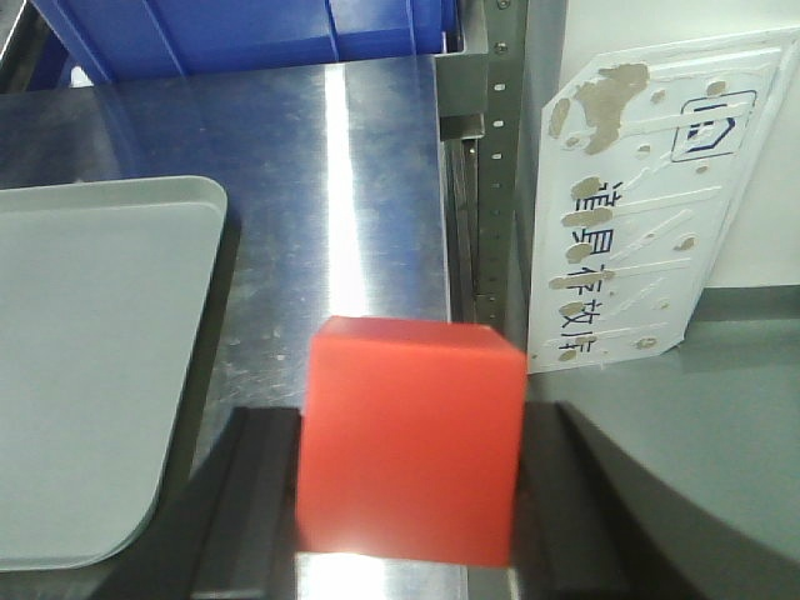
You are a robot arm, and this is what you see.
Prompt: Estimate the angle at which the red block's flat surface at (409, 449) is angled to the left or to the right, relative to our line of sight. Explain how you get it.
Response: Normal (right, down, forward): (0.02, 0.09, -1.00)
Result: 2 degrees to the right

